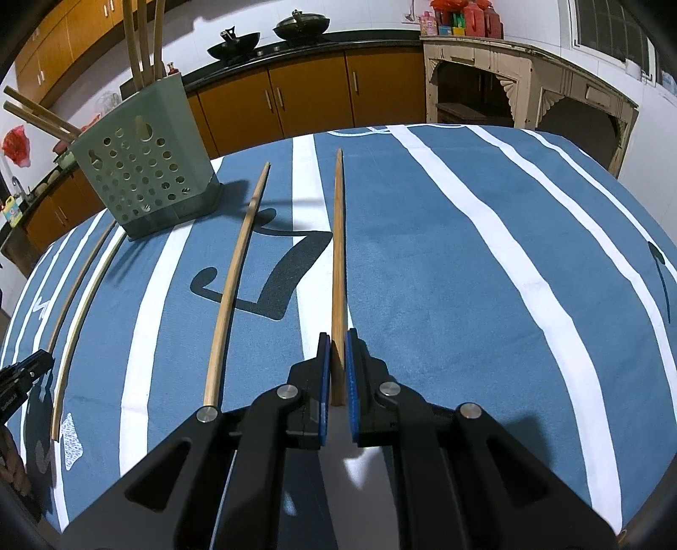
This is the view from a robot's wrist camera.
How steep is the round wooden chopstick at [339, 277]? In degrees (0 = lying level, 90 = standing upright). 0 degrees
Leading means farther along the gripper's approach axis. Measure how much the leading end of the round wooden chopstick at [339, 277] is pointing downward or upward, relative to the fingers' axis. Up by 35 degrees
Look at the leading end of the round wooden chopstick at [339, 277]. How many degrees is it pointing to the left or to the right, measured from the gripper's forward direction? 0 degrees
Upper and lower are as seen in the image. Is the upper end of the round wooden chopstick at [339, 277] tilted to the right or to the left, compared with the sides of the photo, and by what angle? 0 degrees
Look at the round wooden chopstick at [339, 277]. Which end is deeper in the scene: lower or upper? Upper
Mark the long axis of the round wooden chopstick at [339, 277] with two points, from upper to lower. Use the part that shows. [339, 148] and [338, 405]
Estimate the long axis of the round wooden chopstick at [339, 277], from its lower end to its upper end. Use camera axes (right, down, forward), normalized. x=0.01, y=-0.77, z=0.64
